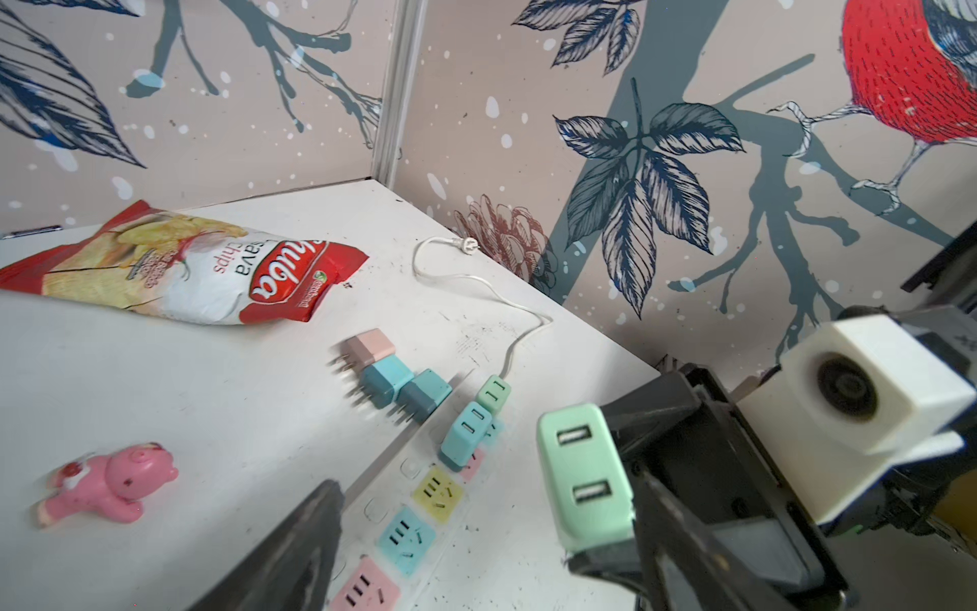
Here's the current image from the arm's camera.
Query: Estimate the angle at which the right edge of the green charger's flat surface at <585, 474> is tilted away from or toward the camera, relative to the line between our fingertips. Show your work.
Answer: Normal (right, down, forward): (-0.18, -0.55, -0.81)
Line between the fingertips: (1.00, 0.00, 0.02)
Result: 11 deg toward
